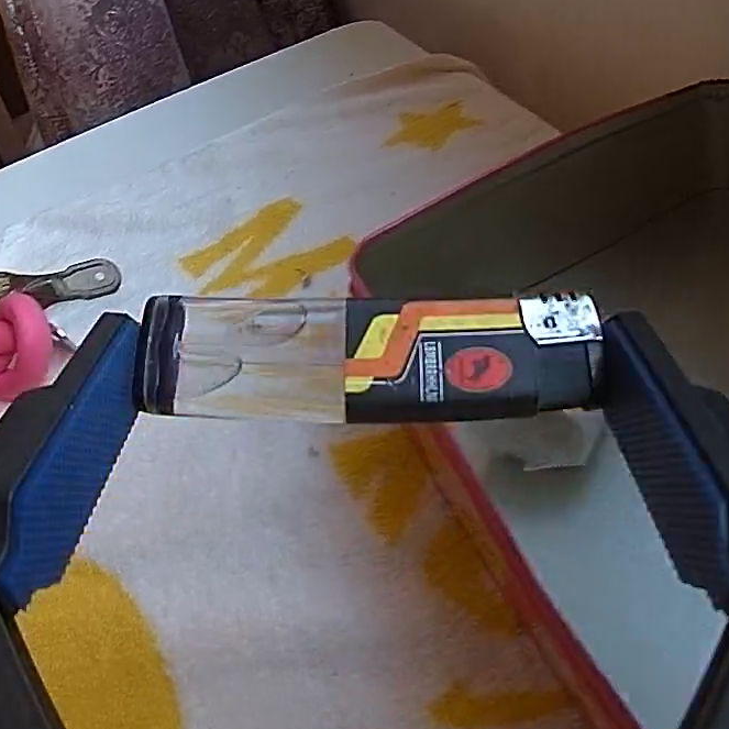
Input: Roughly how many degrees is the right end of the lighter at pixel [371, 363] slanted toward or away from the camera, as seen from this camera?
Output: Toward the camera by 2 degrees.
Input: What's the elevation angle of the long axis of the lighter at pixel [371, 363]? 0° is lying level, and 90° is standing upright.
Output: 14 degrees.
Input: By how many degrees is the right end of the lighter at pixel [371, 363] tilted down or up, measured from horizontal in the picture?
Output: Down by 1 degree.
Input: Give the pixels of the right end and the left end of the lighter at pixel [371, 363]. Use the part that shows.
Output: [602, 357] and [139, 351]
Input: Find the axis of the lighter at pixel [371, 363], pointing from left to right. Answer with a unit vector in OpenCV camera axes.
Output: [1.00, 0.02, -0.05]
